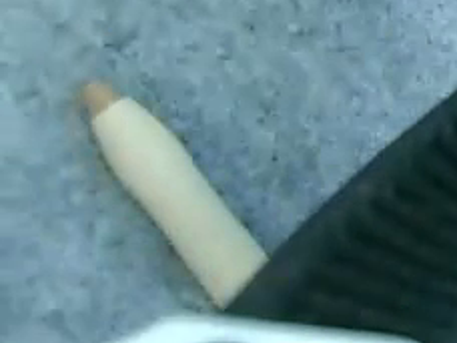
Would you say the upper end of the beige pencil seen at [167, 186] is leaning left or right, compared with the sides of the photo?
Left

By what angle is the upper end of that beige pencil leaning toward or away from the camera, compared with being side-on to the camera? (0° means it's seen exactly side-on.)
6 degrees away

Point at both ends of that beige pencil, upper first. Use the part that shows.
[87, 84] and [246, 286]

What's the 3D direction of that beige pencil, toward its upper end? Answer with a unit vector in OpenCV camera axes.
x=-0.61, y=-0.79, z=0.08

